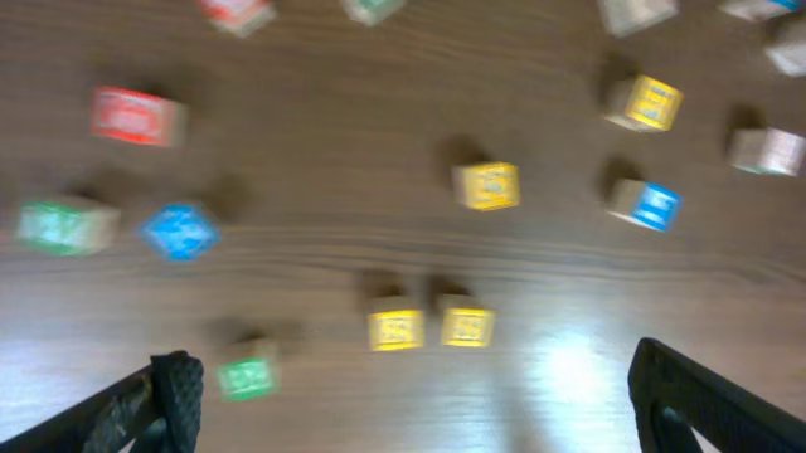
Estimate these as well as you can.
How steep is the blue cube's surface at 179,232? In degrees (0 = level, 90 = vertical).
1 deg
